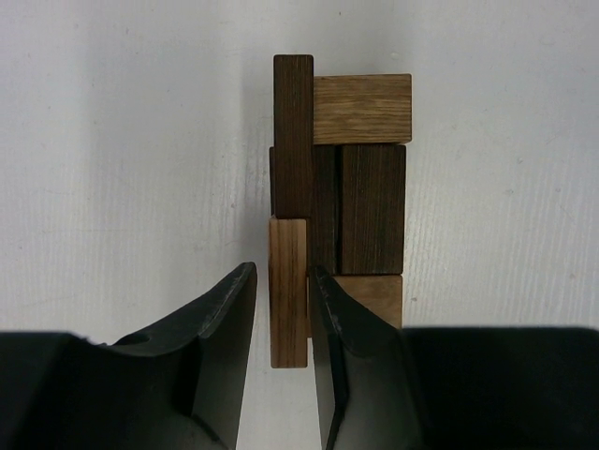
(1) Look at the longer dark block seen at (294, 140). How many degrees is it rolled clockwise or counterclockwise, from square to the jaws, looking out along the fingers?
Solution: 0°
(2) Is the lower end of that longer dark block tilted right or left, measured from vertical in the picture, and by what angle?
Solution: 0°
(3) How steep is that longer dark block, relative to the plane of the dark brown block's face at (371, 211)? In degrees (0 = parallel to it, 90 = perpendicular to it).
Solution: 0°
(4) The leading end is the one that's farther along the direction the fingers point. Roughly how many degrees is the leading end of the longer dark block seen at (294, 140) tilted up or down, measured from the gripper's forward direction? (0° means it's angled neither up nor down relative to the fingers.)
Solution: 46° up
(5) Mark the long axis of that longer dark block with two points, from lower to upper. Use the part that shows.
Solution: (293, 218) and (294, 55)
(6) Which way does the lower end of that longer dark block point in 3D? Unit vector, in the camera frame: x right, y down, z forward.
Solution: [-0.01, 0.99, 0.10]
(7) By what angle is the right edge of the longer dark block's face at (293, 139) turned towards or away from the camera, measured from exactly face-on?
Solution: 1° towards
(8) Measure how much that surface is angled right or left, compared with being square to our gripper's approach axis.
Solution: 0°
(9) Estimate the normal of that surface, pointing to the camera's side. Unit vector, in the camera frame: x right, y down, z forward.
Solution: [0.00, 0.10, -0.99]
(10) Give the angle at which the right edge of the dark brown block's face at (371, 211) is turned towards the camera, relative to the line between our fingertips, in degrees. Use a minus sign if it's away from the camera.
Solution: -1
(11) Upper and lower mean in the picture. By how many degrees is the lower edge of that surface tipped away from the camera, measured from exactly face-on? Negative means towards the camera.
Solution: 4
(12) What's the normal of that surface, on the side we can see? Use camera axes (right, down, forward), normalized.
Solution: [0.02, 0.10, -0.99]
